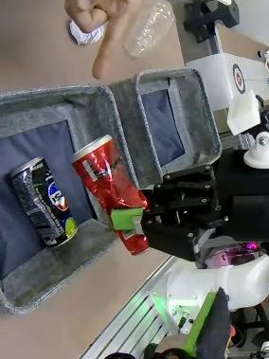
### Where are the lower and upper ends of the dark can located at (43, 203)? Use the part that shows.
(65, 243) and (24, 162)

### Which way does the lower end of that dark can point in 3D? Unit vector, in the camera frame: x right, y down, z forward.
[0.41, 0.88, 0.24]

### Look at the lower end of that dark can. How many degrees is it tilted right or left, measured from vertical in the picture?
right by 27°

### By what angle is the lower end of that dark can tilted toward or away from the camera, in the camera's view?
away by 10°

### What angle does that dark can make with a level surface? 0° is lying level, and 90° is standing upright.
1°

